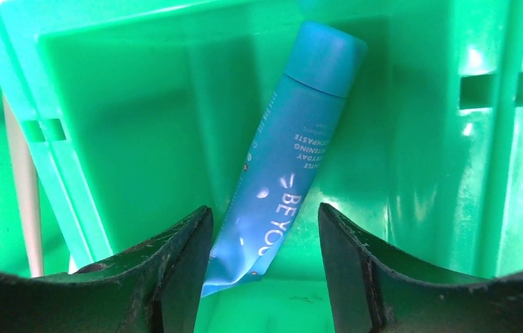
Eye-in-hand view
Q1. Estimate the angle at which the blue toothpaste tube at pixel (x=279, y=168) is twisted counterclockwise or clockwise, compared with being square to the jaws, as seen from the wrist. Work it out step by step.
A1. Ends: upper (x=335, y=29); lower (x=223, y=305)
Axis, lower to upper (right, down, forward): x=0.32, y=-0.85, z=-0.43
Fingers: x=0.02, y=-0.76, z=0.65
Result: Clockwise by 20°

